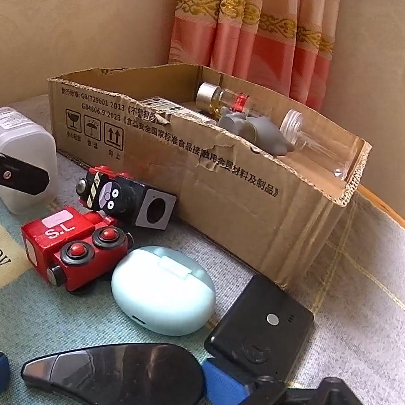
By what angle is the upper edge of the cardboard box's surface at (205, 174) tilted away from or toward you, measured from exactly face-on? 20° toward me
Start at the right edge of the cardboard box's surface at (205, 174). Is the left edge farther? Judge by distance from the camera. yes
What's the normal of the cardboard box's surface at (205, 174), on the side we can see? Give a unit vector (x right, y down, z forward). [-0.53, 0.36, -0.77]
